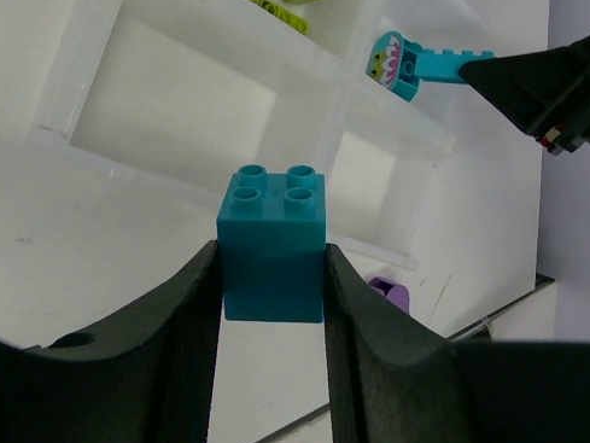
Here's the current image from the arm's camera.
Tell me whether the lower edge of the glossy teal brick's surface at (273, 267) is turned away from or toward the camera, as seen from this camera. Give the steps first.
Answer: Normal (right, down, forward): (-0.03, 0.52, -0.85)
Result: away from the camera
